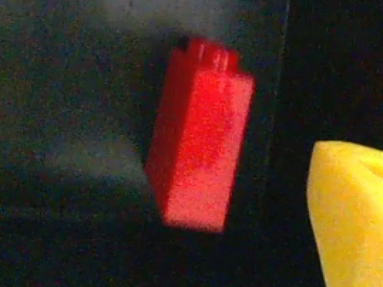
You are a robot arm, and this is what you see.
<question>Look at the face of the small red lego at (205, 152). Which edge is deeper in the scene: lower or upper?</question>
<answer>The lower edge.</answer>
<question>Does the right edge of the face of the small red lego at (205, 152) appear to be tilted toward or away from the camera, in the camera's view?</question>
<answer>Away.</answer>
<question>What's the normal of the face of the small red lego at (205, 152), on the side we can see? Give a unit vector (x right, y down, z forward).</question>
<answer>(0.21, 0.28, -0.93)</answer>
